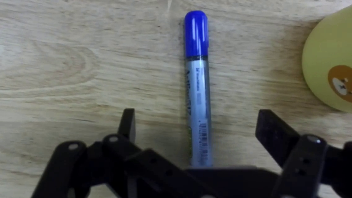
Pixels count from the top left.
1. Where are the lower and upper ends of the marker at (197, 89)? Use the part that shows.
(200, 167) and (194, 10)
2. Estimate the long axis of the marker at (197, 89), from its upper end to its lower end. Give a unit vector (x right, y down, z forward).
x=0.04, y=1.00, z=0.04
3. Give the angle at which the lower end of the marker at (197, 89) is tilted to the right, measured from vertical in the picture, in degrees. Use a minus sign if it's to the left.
2
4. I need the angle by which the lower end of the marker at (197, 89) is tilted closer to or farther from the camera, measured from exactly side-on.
0 degrees.
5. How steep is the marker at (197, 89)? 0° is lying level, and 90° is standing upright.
0 degrees.
